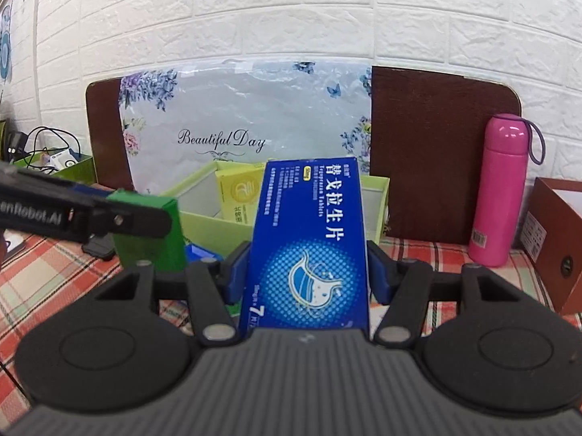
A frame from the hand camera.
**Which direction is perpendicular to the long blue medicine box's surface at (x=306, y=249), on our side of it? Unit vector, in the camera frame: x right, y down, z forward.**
[-0.16, -0.59, -0.79]

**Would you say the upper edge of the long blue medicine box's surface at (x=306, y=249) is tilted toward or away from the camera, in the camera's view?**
away from the camera

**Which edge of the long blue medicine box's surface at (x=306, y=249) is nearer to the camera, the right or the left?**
the right edge

